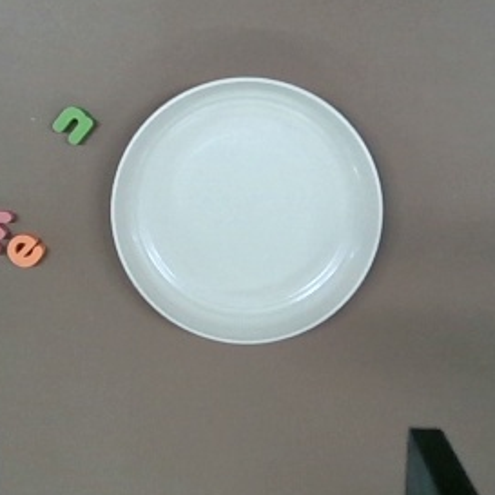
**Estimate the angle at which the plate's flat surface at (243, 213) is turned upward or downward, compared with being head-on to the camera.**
12° down

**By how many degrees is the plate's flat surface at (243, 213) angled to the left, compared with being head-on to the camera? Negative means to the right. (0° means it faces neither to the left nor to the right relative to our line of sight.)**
0

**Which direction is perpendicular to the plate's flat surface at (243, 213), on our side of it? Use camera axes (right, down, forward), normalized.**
(0.00, 0.25, -0.97)

